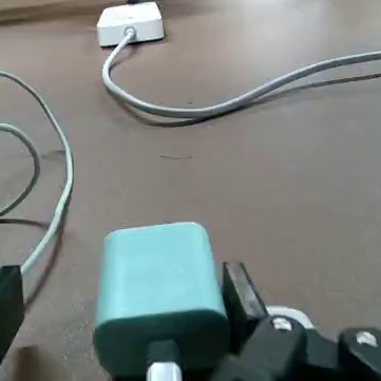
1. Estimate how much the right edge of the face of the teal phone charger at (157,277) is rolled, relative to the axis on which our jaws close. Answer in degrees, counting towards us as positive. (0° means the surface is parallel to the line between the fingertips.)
6
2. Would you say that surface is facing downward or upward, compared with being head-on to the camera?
up
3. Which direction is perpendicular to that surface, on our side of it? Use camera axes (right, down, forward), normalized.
[-0.07, -0.81, -0.58]
